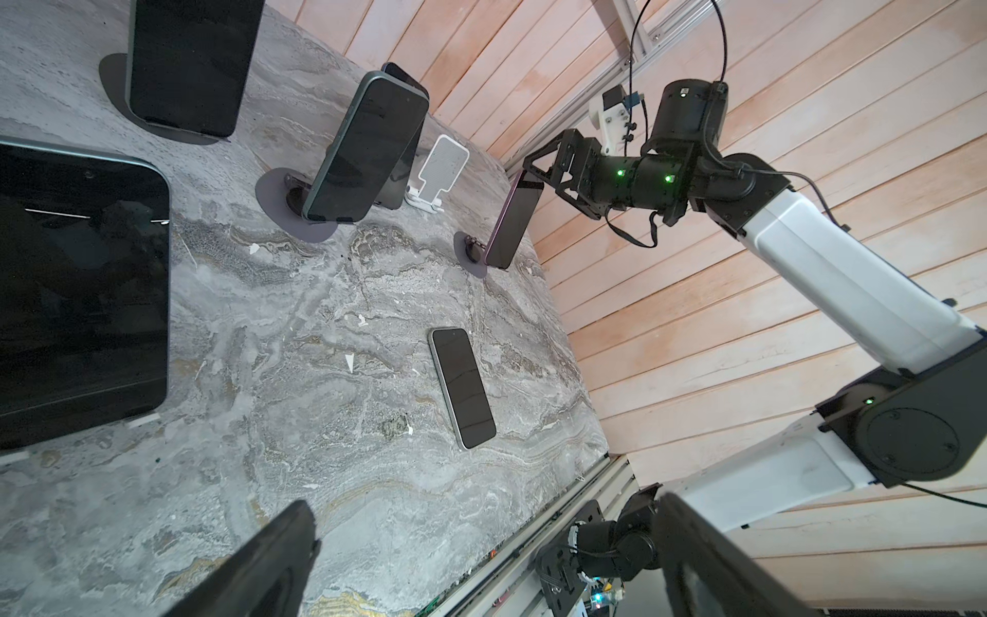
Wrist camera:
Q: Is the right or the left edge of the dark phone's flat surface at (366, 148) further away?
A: Right
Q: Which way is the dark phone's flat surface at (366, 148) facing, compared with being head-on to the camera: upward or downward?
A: Down
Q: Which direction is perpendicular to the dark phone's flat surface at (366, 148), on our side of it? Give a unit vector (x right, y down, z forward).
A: (0.58, 0.79, -0.18)
